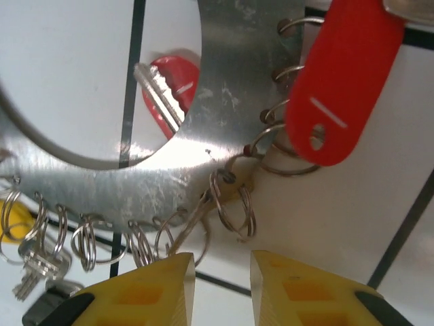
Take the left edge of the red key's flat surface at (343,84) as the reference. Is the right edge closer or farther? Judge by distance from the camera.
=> Farther
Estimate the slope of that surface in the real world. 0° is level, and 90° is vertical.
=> 28°
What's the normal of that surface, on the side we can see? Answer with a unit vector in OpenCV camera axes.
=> [0.26, 0.22, -0.94]
